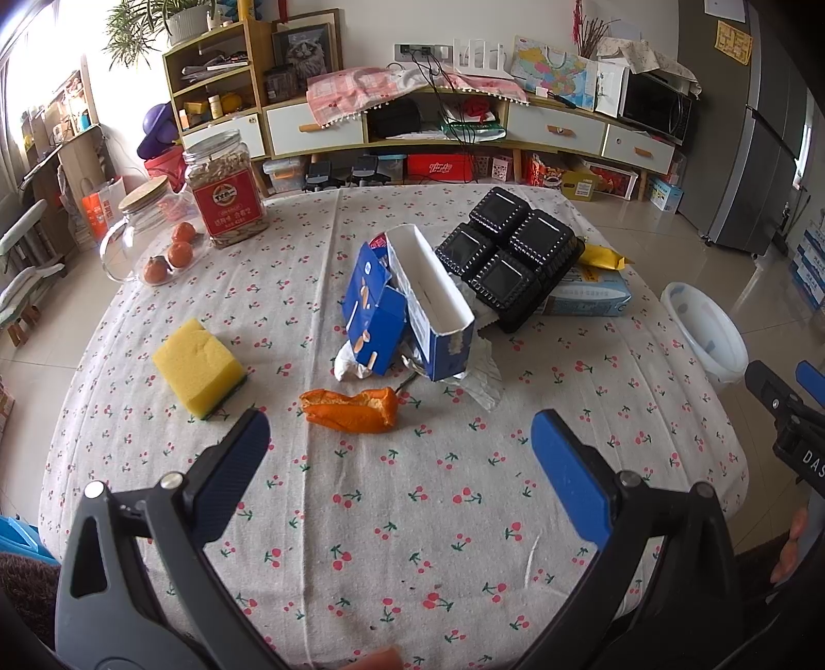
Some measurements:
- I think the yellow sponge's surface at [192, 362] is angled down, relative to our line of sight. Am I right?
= No.
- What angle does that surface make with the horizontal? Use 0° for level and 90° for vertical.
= 1°.
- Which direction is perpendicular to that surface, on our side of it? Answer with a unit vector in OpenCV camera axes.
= (0.03, -0.65, -0.76)
